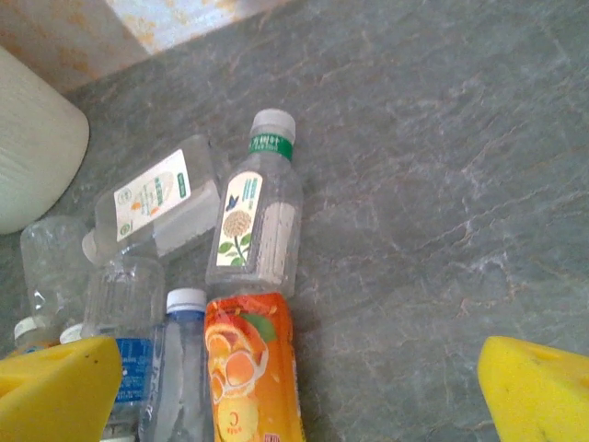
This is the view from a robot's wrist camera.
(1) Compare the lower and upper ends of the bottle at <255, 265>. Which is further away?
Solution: Upper.
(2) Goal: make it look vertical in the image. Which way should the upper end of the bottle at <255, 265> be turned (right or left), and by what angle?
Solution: Turn it 7 deg left.
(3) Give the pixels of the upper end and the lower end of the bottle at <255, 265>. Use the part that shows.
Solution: <273, 109> and <235, 441>
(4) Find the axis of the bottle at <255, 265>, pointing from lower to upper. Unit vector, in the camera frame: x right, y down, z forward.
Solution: [0.06, -0.90, 0.44]
